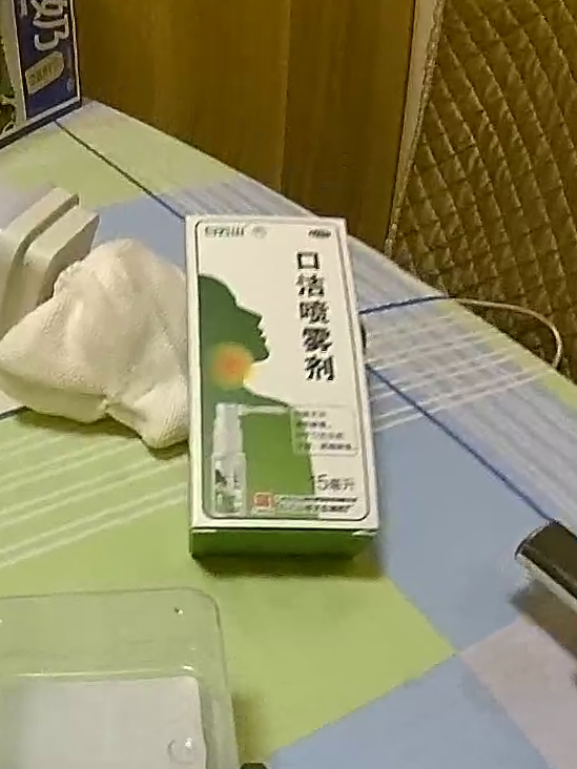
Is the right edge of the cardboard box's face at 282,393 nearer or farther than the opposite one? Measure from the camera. farther
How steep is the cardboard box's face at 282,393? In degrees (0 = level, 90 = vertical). 28 degrees
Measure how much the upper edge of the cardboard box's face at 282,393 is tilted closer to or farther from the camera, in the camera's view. farther from the camera by 26 degrees
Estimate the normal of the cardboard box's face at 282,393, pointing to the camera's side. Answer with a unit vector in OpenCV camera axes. (0.14, -0.45, -0.88)
